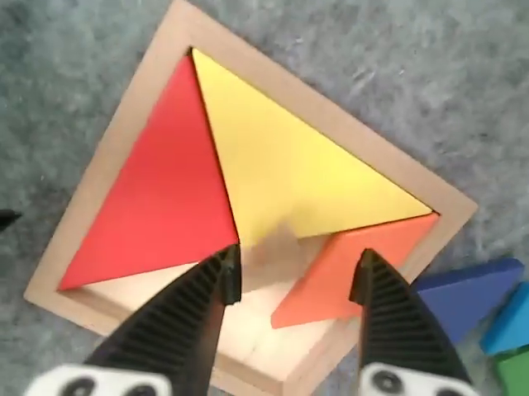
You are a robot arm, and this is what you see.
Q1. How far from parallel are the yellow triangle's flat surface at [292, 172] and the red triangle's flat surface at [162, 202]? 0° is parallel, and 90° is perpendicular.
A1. 2 degrees.

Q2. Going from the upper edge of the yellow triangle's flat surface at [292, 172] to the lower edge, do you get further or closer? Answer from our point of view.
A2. Further.

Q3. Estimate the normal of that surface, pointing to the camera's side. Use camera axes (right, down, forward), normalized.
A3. [0.05, 0.34, -0.94]

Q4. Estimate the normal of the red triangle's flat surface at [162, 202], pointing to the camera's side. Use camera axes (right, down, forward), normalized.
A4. [0.01, 0.34, -0.94]

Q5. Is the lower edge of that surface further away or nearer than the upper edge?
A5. Further away.

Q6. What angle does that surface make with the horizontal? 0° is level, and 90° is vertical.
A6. 2 degrees.

